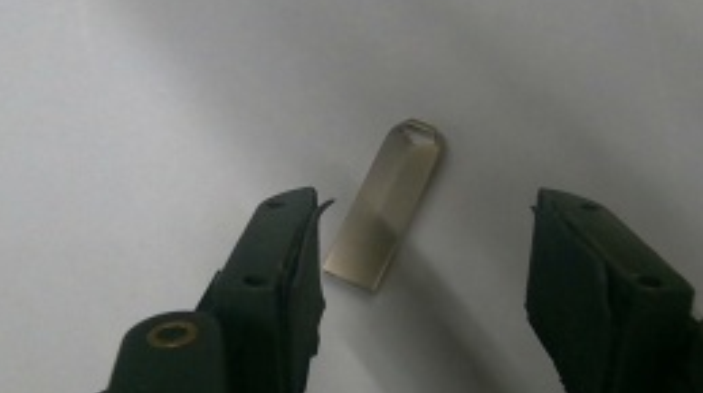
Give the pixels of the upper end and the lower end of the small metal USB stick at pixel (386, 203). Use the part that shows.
(427, 123) and (346, 283)

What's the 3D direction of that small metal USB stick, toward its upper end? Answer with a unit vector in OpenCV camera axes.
[0.45, -0.86, 0.22]

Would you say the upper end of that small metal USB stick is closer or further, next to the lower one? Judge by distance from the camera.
Further

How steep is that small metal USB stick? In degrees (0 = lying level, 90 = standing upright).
0°

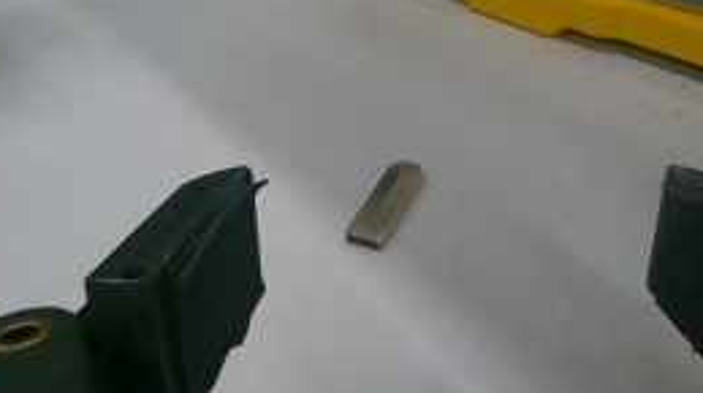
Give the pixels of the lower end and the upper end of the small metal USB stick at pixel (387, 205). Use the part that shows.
(359, 248) and (414, 162)

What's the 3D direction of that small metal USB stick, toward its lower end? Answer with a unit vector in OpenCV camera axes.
[-0.46, 0.65, -0.60]

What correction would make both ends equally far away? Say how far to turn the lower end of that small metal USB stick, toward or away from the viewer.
Turn it away from the viewer by 39°

